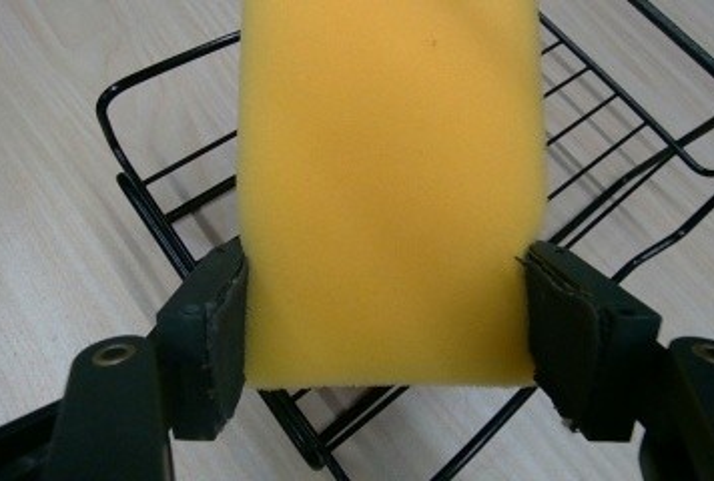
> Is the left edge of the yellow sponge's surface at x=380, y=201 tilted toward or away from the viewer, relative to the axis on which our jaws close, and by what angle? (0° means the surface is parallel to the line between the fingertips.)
Away by 1 degree
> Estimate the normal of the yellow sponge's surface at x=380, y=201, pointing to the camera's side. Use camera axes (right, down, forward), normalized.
x=0.01, y=-0.05, z=-1.00
